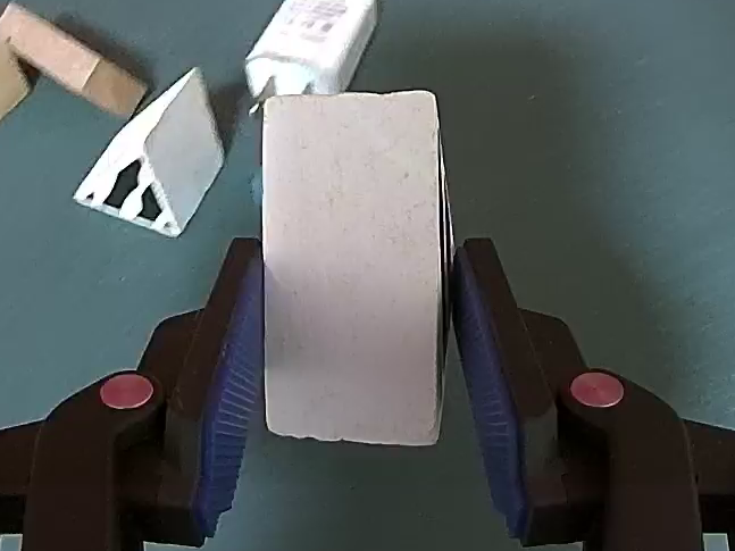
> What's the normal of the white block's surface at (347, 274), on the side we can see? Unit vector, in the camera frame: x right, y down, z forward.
(-0.17, 0.12, -0.98)
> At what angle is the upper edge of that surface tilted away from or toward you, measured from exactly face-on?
toward by 7 degrees
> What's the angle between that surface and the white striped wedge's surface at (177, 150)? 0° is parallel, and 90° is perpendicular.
84 degrees
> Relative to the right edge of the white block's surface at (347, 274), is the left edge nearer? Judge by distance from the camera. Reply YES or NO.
NO
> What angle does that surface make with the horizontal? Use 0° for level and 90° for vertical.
37 degrees
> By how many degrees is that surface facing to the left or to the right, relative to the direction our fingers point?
left by 11 degrees
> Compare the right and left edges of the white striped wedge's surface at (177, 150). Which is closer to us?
left
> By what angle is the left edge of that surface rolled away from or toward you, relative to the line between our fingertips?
toward by 69 degrees
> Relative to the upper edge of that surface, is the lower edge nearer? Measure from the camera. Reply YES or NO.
NO
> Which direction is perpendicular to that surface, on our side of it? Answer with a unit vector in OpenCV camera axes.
(0.94, 0.26, -0.23)
